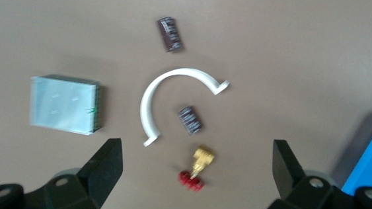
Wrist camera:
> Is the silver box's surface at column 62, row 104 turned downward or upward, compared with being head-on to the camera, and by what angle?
down by 17°
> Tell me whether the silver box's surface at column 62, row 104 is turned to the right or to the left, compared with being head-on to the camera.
left
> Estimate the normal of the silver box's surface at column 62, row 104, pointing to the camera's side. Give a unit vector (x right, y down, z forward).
(-0.22, 0.26, -0.94)
